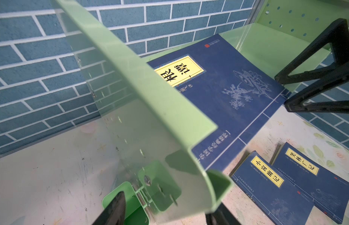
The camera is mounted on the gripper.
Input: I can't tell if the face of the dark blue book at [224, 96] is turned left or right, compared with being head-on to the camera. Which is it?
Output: right
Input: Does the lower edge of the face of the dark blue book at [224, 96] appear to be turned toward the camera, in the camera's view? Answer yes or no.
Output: yes
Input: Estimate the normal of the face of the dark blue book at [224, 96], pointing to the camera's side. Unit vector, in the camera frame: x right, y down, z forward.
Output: [0.19, -0.56, -0.81]
